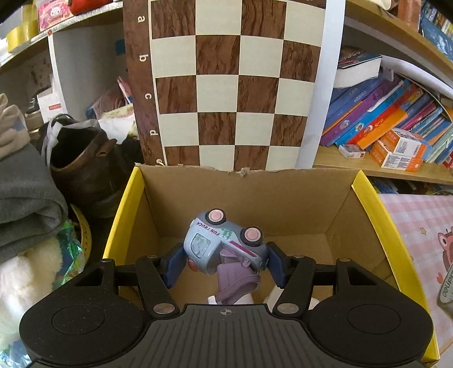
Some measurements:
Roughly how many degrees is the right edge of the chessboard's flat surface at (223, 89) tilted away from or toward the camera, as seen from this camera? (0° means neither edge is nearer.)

away by 2 degrees

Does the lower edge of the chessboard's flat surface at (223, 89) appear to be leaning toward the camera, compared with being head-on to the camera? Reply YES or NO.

NO

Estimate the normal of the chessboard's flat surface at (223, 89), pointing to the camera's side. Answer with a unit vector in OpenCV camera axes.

[0.05, 0.66, -0.75]

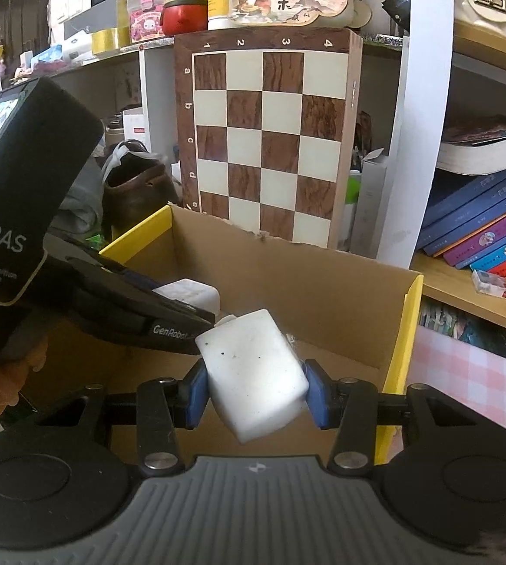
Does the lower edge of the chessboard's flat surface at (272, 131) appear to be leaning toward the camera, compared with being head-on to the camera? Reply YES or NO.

NO

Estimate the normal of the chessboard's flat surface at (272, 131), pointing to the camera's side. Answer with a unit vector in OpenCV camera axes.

[-0.47, 0.54, -0.70]

